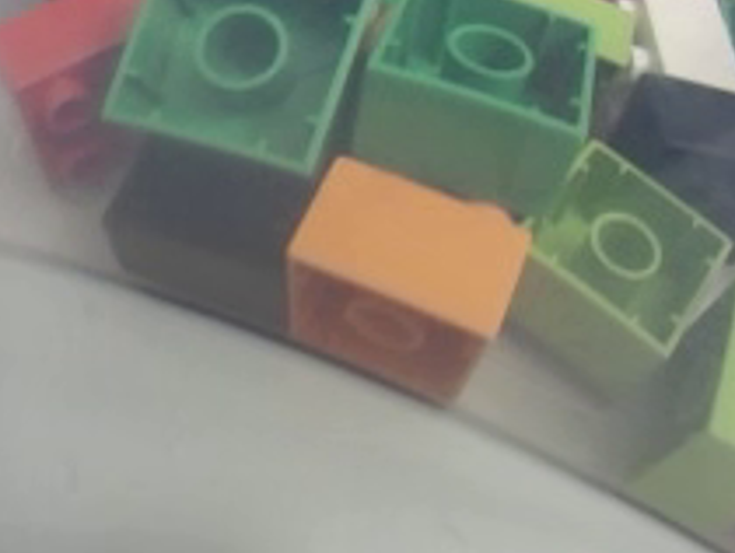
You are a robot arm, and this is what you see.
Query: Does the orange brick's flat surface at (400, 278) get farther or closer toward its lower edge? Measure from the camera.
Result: Farther
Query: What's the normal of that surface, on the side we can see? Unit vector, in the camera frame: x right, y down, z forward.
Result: [-0.41, 0.80, -0.44]
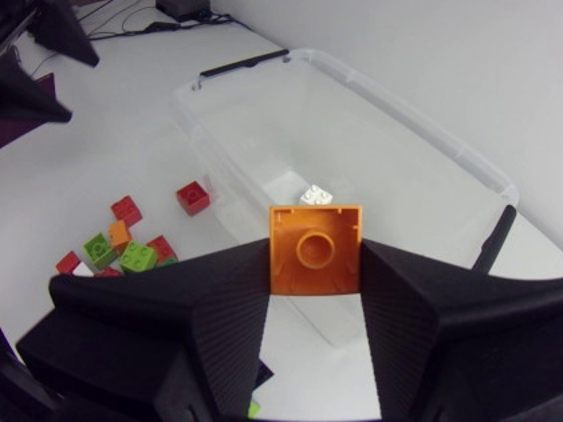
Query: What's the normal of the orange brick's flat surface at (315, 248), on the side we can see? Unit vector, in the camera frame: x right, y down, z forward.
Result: [-0.08, -0.02, -1.00]
